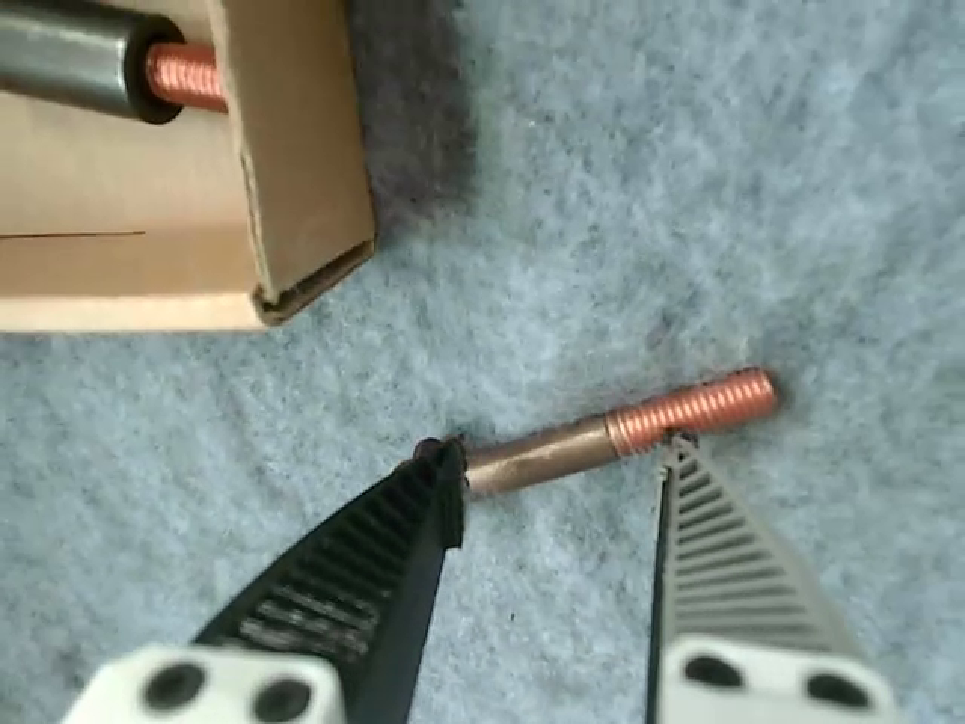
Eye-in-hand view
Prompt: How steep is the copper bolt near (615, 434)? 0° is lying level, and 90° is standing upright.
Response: 1 degree

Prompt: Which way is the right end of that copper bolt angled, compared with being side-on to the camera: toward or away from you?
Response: toward

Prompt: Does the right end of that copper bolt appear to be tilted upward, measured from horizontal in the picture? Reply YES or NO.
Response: YES

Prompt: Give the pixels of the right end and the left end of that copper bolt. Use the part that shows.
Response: (773, 385) and (468, 480)

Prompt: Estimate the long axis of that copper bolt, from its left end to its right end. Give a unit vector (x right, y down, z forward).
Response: (0.85, -0.33, -0.41)

